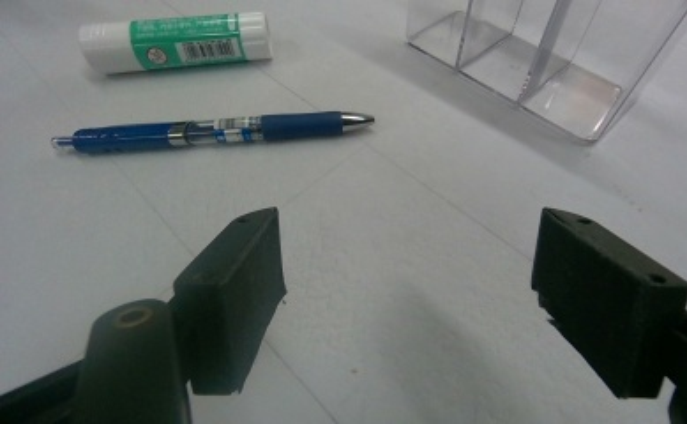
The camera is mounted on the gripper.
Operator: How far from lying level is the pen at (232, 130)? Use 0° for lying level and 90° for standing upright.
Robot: 0 degrees
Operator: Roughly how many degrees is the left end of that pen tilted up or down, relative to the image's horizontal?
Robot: down by 4 degrees
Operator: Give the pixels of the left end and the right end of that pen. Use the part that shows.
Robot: (52, 143) and (373, 121)
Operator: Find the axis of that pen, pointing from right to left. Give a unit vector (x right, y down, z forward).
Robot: x=-1.00, y=0.09, z=-0.01
